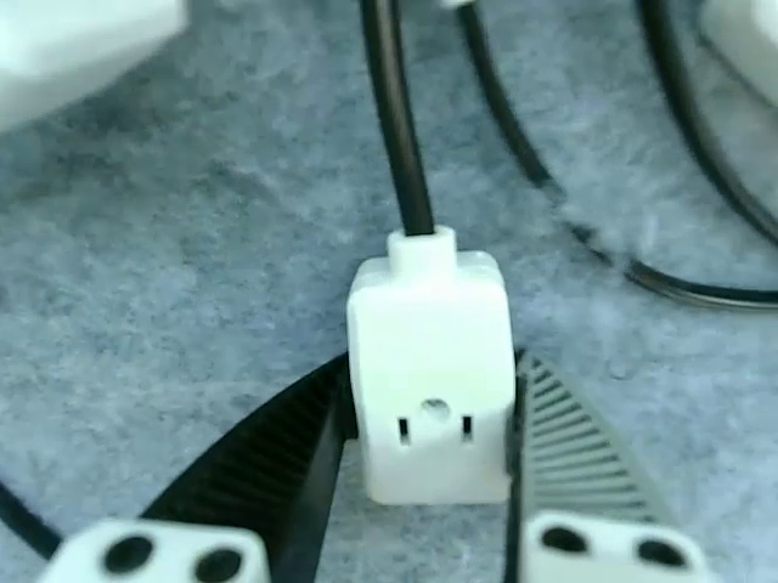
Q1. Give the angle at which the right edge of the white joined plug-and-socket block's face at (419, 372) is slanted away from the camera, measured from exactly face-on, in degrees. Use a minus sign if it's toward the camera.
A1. -1

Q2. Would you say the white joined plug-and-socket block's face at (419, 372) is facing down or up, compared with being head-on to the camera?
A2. down

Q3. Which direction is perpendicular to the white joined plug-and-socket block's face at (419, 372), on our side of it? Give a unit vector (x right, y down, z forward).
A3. (-0.07, 0.30, -0.95)

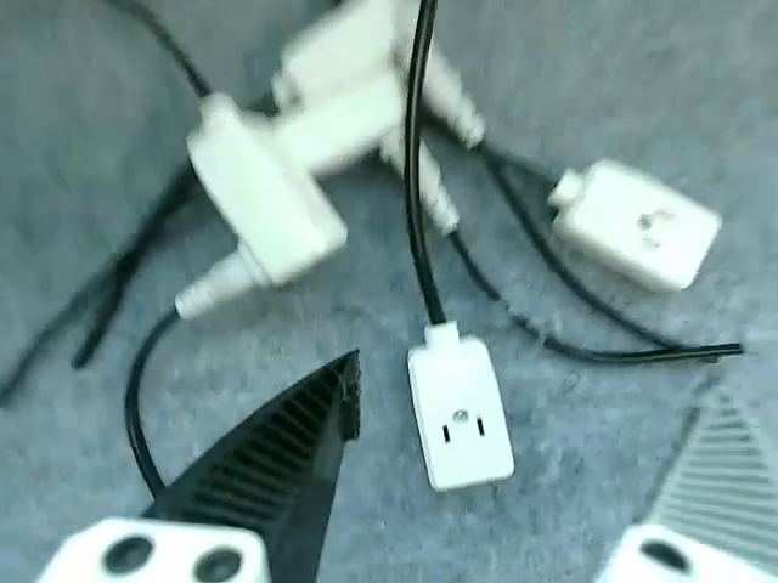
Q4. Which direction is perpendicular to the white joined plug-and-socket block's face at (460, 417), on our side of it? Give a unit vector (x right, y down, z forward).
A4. (0.01, 0.00, -1.00)

